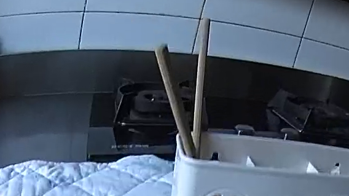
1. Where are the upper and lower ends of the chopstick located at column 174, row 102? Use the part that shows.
column 158, row 45 and column 192, row 158
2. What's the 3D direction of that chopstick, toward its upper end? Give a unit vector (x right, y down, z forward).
[-0.26, -0.83, -0.48]
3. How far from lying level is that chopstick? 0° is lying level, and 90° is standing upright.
63°
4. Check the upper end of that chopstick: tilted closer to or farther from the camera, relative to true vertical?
closer
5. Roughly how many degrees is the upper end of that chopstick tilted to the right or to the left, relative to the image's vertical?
left by 16°
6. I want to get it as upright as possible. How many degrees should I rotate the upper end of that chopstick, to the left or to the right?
turn it right by 22°
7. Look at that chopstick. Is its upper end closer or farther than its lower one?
closer
